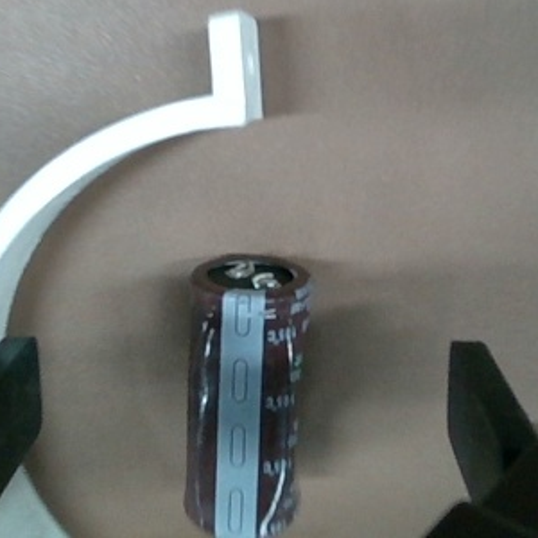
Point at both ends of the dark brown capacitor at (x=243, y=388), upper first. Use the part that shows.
(x=250, y=256) and (x=235, y=537)
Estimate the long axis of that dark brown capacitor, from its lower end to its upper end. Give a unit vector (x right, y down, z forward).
x=0.05, y=-0.95, z=-0.31
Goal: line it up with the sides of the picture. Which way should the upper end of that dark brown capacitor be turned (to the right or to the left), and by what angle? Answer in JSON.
{"turn": "left", "degrees": 3}
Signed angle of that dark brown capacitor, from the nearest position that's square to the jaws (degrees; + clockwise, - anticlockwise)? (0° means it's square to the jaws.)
4
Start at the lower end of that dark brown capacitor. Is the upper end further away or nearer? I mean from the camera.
Nearer
